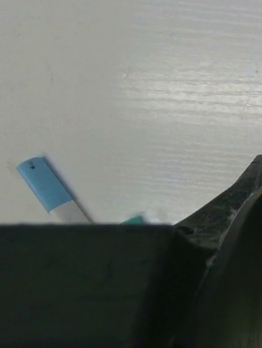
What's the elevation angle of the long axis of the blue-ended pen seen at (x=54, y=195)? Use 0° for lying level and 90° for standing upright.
0 deg

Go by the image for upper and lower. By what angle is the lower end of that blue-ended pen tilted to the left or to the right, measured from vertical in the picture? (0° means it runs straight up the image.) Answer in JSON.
{"direction": "right", "degrees": 39}

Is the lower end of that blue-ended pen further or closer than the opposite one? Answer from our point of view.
closer

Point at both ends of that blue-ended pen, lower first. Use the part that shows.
(x=81, y=228) and (x=26, y=160)

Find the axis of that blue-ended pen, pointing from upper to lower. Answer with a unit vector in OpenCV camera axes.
[0.60, 0.78, -0.19]

